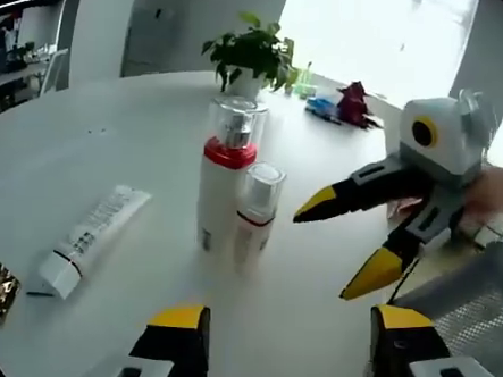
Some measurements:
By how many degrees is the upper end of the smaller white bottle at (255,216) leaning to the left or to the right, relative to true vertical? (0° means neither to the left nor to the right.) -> 2° left
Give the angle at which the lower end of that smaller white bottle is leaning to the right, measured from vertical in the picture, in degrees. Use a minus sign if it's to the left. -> -13
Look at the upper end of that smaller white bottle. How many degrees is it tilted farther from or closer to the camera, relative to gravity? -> 7° farther
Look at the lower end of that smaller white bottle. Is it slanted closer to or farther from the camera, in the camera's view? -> farther
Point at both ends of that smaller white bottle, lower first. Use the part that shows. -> (243,269) and (267,163)
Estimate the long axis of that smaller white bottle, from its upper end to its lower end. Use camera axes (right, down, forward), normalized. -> (-0.19, 0.88, 0.43)
